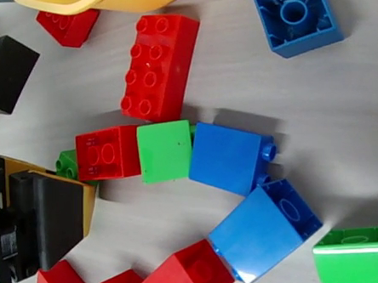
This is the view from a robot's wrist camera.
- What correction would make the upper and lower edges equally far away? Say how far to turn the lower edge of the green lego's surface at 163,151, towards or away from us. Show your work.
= Normal (right, down, forward): x=0.10, y=-0.15, z=-0.98
Result: Turn it 7° away from us
